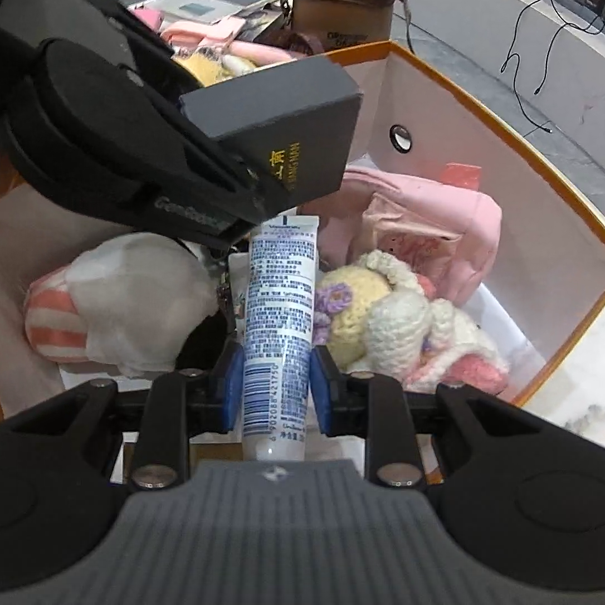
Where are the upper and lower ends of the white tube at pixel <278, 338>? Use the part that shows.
<287, 214> and <268, 461>
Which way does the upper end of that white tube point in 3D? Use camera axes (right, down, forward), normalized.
[0.05, -0.94, 0.35]
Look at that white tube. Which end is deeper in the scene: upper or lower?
The upper end
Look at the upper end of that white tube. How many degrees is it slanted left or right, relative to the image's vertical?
4° right
